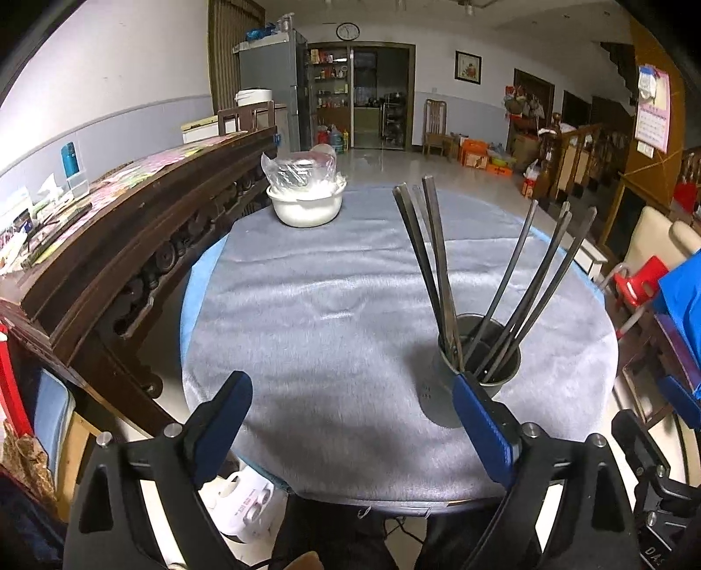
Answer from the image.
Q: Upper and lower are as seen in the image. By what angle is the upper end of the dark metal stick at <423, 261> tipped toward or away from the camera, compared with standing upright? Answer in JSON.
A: {"direction": "away", "degrees": 15}
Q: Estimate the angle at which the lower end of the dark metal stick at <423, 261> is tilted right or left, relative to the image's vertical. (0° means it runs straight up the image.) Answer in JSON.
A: {"direction": "right", "degrees": 17}
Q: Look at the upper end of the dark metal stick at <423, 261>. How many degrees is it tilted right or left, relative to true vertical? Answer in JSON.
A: {"direction": "left", "degrees": 27}
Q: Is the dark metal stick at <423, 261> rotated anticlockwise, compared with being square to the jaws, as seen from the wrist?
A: yes
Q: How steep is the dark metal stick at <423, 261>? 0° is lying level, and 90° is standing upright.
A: 60 degrees
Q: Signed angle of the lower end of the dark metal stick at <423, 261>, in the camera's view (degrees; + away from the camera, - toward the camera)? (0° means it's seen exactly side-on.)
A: 17
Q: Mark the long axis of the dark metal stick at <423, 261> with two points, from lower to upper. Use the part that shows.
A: <444, 338> and <398, 186>
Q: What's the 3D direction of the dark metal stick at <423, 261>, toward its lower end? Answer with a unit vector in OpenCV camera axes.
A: [0.35, 0.90, 0.26]
